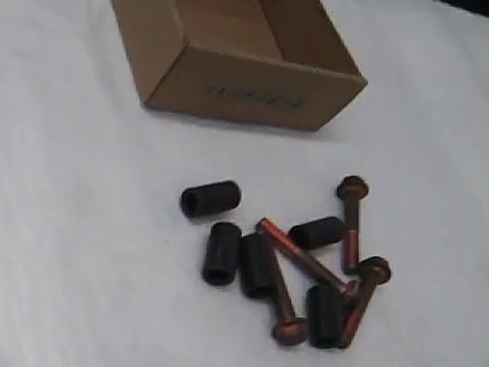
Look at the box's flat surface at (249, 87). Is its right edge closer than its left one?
no
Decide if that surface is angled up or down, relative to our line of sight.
down
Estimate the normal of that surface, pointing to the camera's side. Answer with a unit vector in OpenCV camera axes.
x=0.27, y=0.81, z=-0.52
